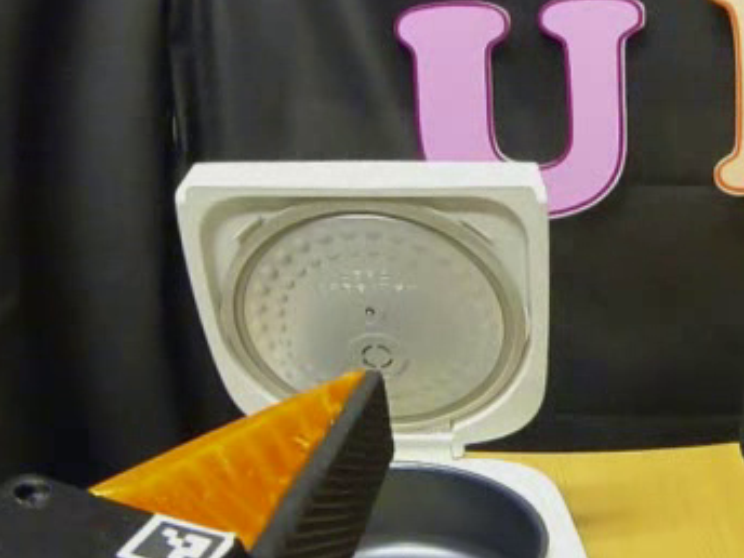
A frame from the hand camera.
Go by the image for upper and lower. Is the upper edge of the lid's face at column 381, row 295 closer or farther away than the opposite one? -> Closer.
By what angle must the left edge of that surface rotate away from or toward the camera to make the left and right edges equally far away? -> Turn it 12° toward the camera.
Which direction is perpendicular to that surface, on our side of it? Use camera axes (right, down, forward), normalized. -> x=-0.19, y=0.47, z=-0.86
